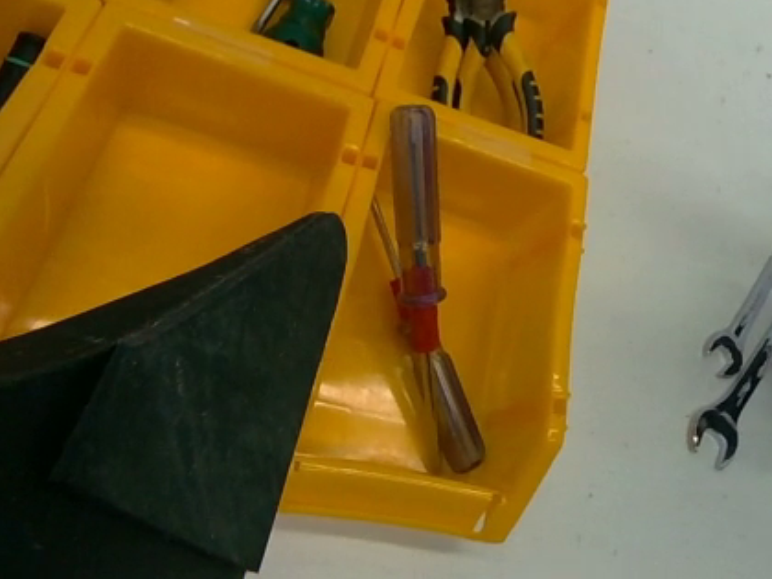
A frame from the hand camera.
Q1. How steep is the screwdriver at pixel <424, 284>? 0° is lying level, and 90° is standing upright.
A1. 31°.

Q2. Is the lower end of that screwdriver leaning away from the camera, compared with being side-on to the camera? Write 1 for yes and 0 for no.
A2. 1

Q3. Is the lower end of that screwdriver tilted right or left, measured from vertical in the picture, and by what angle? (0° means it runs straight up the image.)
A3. Right by 8°.

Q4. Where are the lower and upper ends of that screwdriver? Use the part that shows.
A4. <450, 475> and <400, 106>

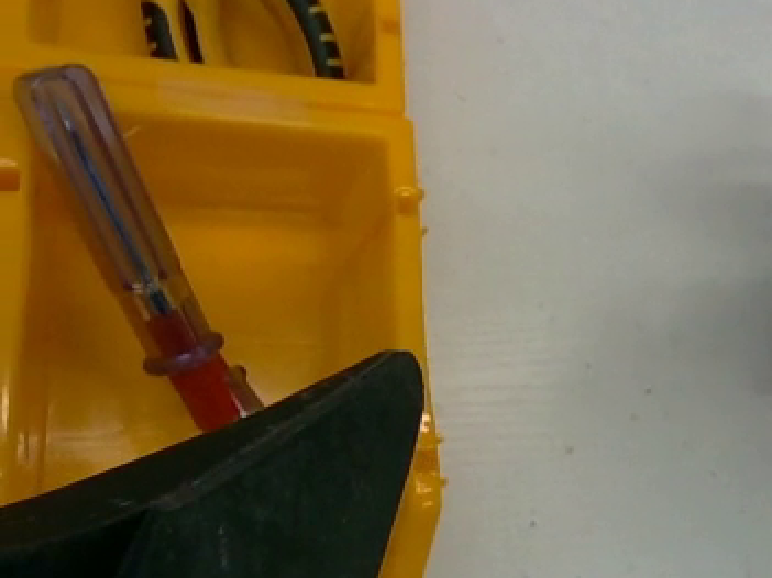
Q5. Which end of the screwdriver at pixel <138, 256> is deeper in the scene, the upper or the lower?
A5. The lower end.

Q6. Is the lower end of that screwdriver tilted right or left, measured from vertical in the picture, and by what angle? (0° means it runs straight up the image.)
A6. Right by 26°.

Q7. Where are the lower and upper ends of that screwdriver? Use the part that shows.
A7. <222, 426> and <46, 69>

